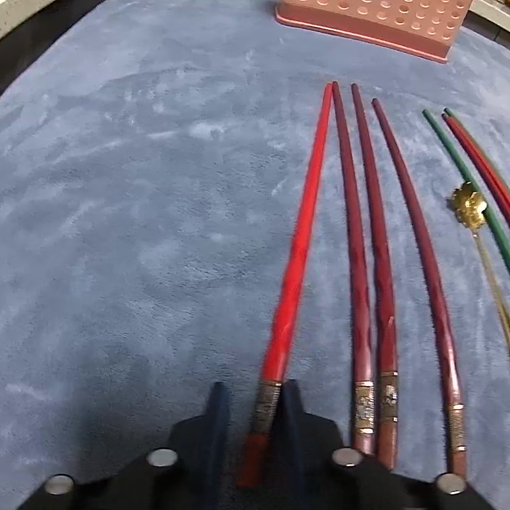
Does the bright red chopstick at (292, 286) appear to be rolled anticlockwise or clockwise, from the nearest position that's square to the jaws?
Clockwise.
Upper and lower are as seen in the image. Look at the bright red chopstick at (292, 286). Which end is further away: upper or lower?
The upper end.
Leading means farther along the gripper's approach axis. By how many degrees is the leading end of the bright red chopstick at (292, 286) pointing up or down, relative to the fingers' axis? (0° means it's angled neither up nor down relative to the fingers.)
51 degrees up.
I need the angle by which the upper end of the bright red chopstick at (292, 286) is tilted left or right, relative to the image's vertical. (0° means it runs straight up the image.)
12 degrees right.
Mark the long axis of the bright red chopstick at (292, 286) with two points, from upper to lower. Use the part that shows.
(329, 84) and (245, 488)
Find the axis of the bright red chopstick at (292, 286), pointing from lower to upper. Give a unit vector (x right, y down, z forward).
(0.23, -0.83, 0.51)
